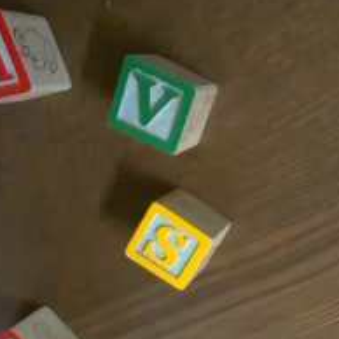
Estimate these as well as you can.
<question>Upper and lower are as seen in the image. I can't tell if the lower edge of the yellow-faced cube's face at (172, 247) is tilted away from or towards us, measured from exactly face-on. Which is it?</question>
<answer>Away.</answer>
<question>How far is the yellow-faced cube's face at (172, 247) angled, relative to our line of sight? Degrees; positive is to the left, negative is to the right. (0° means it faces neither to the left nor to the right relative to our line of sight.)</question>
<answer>22</answer>
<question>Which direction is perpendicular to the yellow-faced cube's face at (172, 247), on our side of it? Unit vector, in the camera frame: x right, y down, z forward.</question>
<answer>[-0.36, 0.17, -0.92]</answer>
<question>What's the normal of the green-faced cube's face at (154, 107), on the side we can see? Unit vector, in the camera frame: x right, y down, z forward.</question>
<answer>[-0.36, 0.19, -0.91]</answer>
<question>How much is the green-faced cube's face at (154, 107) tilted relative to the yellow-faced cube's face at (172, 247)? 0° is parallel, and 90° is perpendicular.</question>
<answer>1 degree.</answer>
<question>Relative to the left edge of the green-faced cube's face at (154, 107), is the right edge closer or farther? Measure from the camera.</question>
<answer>Closer.</answer>
